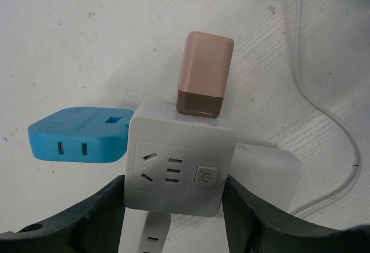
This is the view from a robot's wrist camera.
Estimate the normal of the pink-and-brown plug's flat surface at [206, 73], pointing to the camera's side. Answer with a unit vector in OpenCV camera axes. [0.04, 0.30, -0.95]
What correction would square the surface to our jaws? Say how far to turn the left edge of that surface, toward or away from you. turn it 2° away from me
